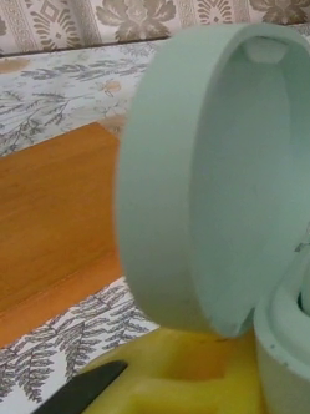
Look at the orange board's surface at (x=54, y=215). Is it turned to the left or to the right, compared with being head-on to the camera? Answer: To the left.
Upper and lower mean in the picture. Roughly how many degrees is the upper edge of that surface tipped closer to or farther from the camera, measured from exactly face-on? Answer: Farther from the camera by 51 deg.
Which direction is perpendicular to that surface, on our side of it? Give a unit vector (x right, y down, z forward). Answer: x=-0.23, y=-0.73, z=-0.64
